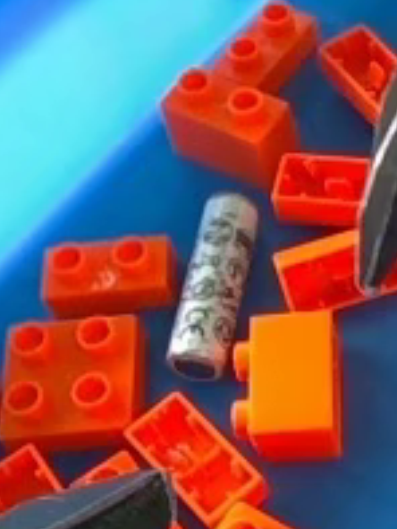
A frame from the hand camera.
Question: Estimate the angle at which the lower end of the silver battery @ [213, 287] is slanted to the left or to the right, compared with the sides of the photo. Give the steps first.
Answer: Ends: lower [192, 378]; upper [235, 194]
Result: 13 deg to the left

